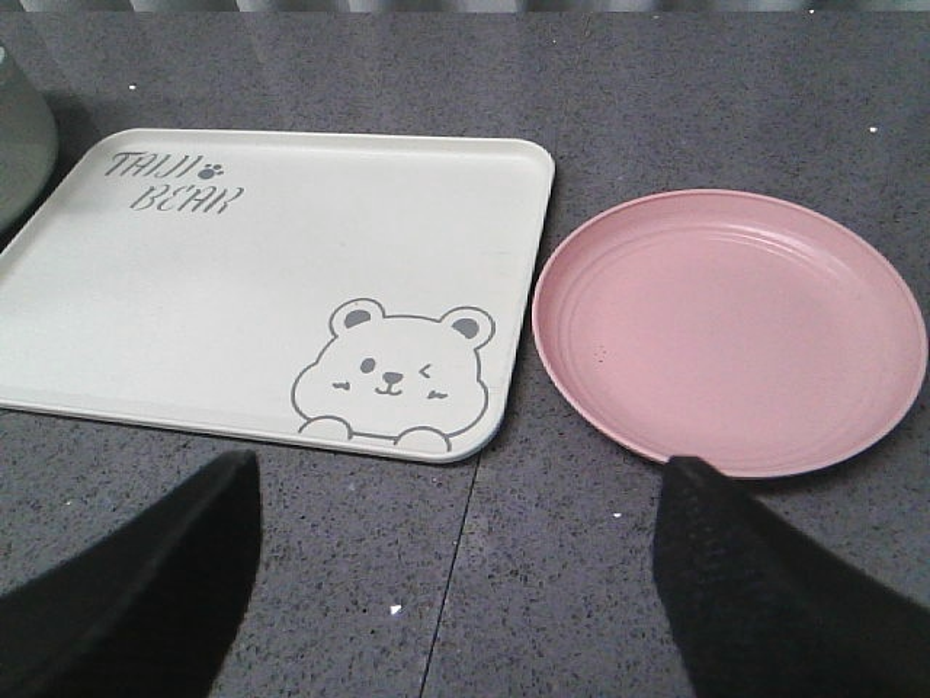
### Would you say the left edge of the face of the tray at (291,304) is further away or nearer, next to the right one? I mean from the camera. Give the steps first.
Normal (right, down, forward): [-0.11, -0.61, -0.78]
Result: further away

